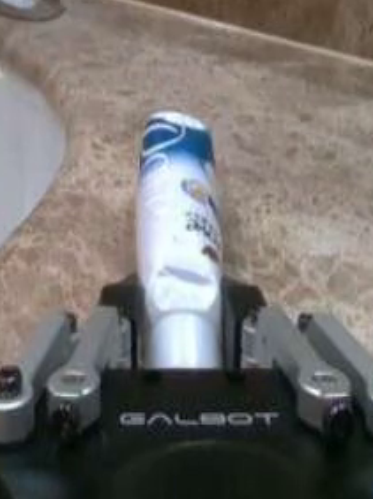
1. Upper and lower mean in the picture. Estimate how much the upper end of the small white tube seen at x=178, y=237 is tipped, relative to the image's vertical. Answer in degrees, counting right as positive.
-3
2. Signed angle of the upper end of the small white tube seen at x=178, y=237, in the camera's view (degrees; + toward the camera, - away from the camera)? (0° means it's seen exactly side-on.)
-56
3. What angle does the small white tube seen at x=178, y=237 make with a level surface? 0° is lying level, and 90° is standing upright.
55 deg
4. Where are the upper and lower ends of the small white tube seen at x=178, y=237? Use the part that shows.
x=172, y=111 and x=183, y=370
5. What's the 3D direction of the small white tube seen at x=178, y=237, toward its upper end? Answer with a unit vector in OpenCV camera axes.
(-0.05, -0.60, 0.80)
